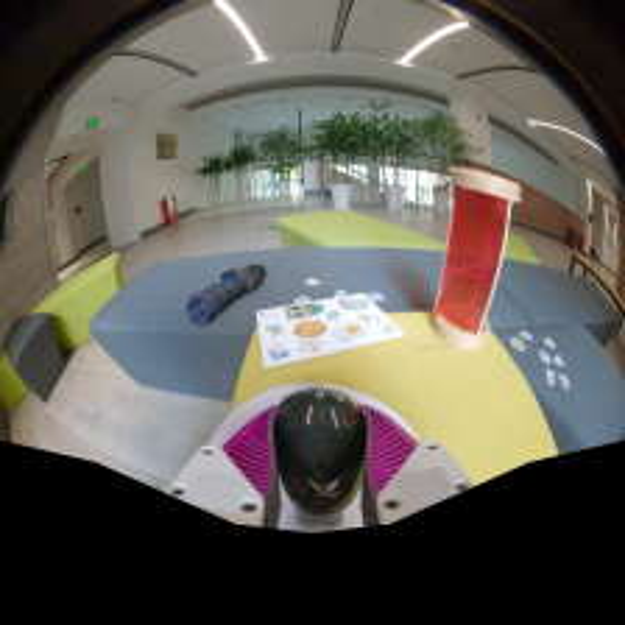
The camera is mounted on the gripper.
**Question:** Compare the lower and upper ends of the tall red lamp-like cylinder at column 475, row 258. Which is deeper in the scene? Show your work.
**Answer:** Ends: upper column 485, row 172; lower column 450, row 344
Axis, lower to upper (right, down, forward): (-0.08, -0.81, -0.58)
Result: Lower

